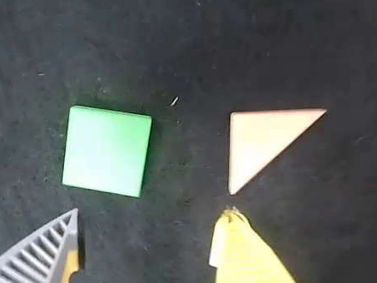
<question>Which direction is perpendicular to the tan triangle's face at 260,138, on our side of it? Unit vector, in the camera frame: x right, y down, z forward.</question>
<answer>(0.08, 0.19, -0.98)</answer>
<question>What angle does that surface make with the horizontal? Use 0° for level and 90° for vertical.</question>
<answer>2°</answer>
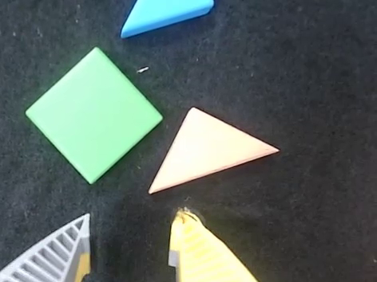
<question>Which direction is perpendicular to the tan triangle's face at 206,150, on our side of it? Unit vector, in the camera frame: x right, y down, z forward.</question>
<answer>(0.20, -0.05, -0.98)</answer>
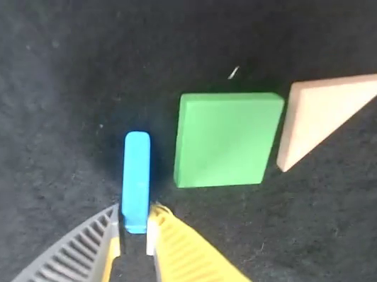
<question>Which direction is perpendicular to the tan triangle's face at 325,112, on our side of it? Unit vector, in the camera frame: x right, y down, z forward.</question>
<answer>(0.26, 0.47, -0.84)</answer>
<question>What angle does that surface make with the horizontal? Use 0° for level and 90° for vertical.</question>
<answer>2°</answer>
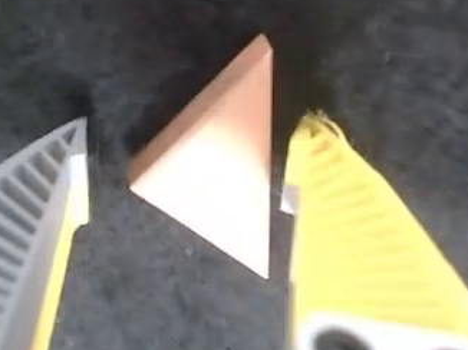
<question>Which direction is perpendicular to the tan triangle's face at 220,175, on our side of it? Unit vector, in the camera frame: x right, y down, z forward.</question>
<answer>(0.17, 0.58, -0.80)</answer>
